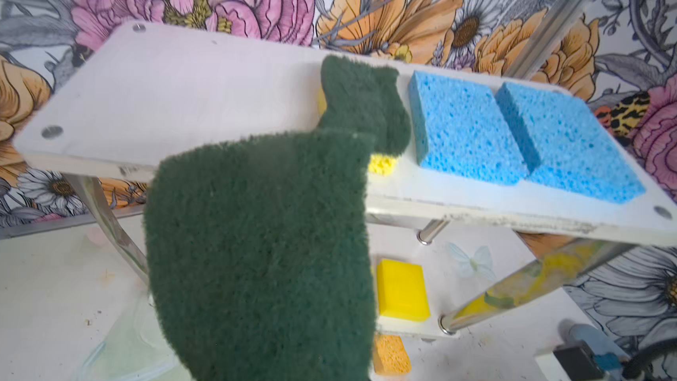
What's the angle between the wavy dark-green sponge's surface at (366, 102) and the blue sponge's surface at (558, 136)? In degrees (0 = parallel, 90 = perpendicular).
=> 2°
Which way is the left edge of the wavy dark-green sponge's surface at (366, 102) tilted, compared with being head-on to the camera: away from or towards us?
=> towards
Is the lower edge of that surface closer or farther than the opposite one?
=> closer
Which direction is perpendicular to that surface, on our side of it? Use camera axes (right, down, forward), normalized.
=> x=0.27, y=-0.65, z=-0.71
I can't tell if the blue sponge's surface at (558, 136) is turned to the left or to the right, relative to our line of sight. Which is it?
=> right
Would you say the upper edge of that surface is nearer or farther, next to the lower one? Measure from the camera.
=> farther
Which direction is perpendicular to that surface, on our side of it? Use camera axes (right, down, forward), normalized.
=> x=0.24, y=-0.67, z=-0.71
